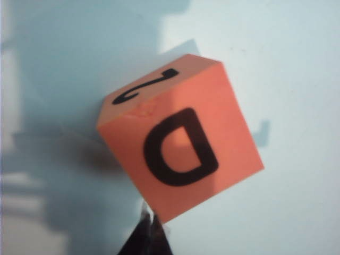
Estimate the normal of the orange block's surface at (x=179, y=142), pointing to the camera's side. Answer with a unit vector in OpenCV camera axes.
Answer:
[0.17, 0.33, -0.93]
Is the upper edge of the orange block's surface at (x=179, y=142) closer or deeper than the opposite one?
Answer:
Closer.
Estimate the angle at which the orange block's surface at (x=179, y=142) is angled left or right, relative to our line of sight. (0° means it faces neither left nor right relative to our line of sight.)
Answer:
Right by 13°.
